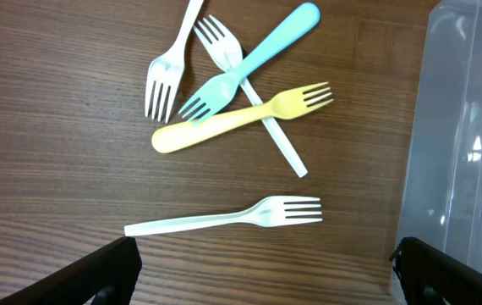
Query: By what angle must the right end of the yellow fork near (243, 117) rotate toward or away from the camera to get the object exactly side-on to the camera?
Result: turn it toward the camera by 4 degrees
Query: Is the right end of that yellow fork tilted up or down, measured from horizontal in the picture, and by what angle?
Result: up by 16 degrees
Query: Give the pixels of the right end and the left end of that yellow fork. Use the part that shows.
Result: (331, 91) and (152, 144)
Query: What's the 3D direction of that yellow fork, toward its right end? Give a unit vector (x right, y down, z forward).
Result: x=0.95, y=-0.30, z=0.01
